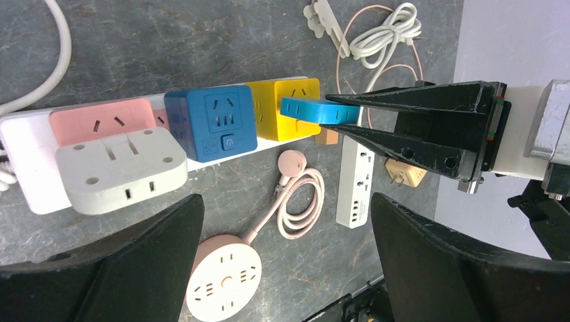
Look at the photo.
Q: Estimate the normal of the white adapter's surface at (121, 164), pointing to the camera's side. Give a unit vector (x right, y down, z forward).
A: x=0.09, y=-0.79, z=-0.61
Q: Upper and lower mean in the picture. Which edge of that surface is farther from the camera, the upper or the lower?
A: the upper edge
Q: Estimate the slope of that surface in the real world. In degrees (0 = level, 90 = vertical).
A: 68 degrees
